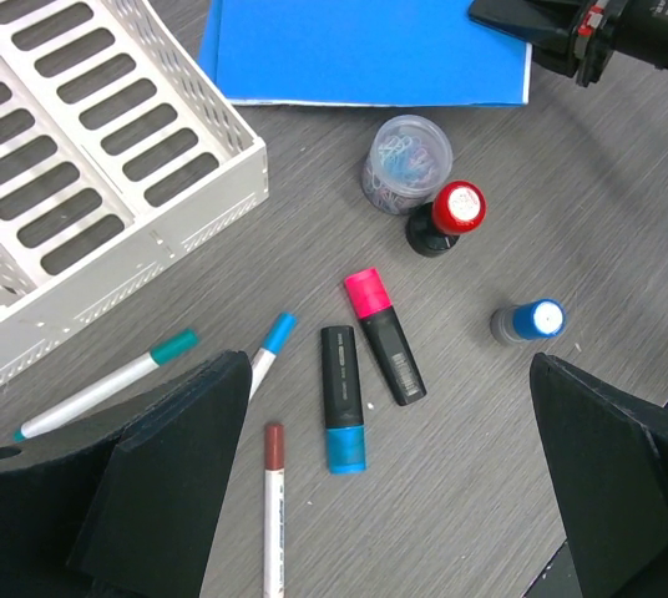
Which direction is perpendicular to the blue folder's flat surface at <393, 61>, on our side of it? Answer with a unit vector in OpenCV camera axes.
x=-0.27, y=-0.09, z=-0.96

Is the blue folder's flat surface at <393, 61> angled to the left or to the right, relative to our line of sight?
left

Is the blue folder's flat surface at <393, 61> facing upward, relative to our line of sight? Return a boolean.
true

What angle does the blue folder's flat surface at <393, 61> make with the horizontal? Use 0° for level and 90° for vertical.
23°

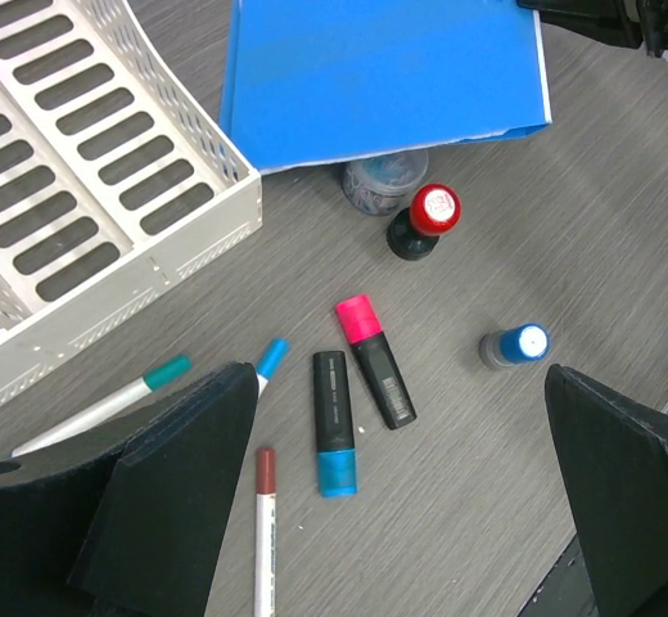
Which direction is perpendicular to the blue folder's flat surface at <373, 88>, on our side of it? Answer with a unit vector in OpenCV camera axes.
x=-0.38, y=-0.27, z=-0.89

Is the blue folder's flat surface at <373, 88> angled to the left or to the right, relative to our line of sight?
left

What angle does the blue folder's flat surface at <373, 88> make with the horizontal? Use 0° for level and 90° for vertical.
30°

